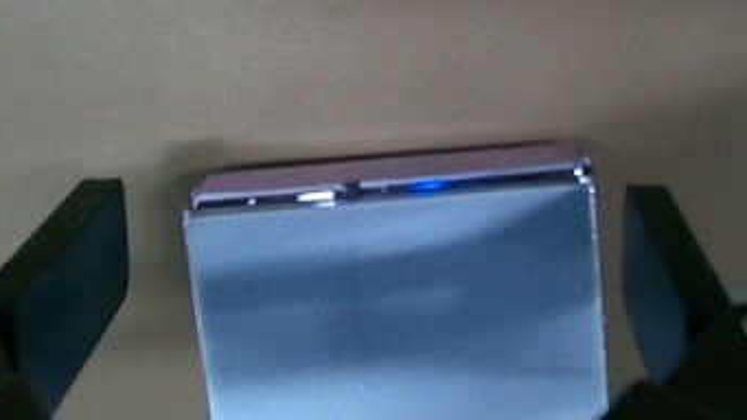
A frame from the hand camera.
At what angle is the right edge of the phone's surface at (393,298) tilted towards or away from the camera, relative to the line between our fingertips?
Towards the camera by 1 degree.
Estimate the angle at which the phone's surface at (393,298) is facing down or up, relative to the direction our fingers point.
0 degrees.
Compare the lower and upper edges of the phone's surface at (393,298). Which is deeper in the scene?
The lower edge.
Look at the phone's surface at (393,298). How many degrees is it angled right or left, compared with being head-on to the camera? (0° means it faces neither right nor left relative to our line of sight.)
Left by 4 degrees.
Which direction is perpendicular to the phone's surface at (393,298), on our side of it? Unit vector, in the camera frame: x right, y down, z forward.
(-0.09, 0.46, -0.88)
